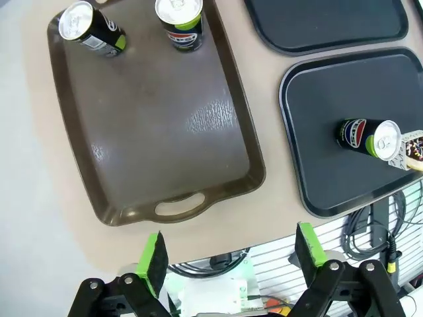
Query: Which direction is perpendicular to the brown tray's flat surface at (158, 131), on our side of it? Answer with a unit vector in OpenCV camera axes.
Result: [-0.02, 0.19, -0.98]
